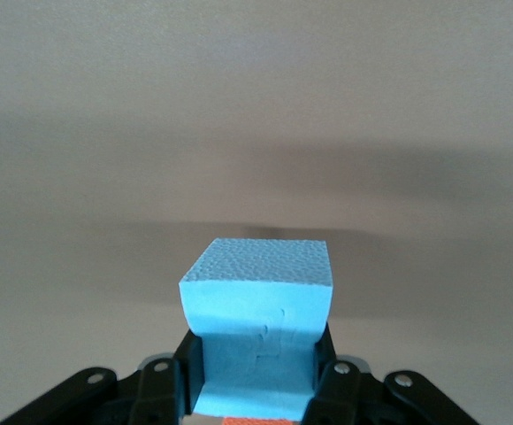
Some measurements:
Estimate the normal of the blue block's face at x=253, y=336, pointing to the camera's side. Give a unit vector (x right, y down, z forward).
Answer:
(-0.14, 0.22, -0.97)
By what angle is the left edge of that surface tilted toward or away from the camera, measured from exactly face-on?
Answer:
9 degrees away from the camera
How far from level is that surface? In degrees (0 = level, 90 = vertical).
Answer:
7 degrees
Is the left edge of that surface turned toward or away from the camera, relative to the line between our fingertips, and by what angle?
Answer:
4 degrees away from the camera
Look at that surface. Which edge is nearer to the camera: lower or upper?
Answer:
The upper edge
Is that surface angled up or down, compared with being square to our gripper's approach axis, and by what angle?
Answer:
6 degrees down
